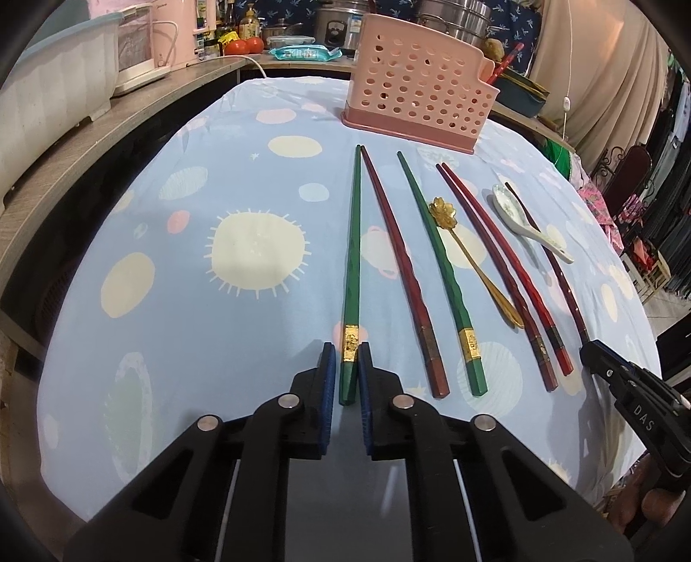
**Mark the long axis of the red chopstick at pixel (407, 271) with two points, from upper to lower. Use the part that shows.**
(362, 147) and (441, 398)

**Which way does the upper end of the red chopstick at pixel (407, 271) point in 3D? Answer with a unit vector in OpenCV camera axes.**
x=-0.13, y=-0.82, z=0.55

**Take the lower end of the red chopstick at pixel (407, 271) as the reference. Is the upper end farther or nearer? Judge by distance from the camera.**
Farther.

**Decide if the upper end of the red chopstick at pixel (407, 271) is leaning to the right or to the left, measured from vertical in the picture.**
Left.

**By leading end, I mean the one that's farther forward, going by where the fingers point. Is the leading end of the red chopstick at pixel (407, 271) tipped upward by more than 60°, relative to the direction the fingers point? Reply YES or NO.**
NO

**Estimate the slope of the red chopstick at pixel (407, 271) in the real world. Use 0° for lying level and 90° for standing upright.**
0°.

